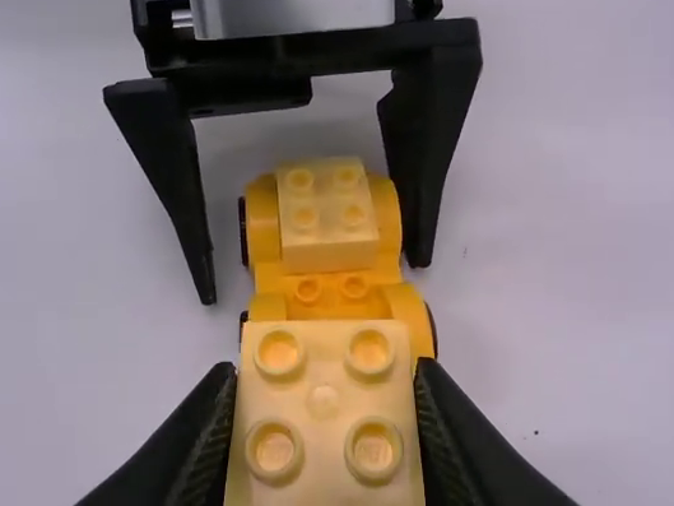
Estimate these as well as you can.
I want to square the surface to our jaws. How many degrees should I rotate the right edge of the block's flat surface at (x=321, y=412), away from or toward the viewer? Turn it away from the viewer by 1 degree
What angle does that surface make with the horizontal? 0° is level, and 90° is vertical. 8 degrees
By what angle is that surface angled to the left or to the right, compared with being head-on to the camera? To the left by 2 degrees
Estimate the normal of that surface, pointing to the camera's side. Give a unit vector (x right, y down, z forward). [0.00, -0.42, -0.91]
